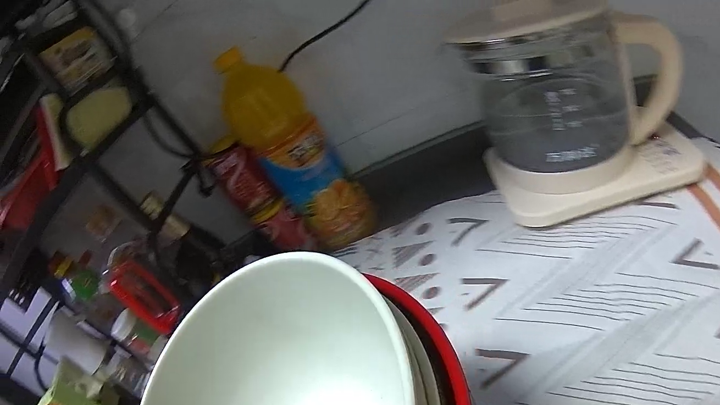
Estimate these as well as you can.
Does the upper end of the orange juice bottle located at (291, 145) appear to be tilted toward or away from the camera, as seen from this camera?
toward the camera
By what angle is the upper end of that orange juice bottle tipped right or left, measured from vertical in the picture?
35 deg left
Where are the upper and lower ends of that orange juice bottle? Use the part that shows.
(226, 51) and (358, 241)
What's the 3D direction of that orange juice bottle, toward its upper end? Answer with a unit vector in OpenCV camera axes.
[-0.50, -0.77, -0.40]
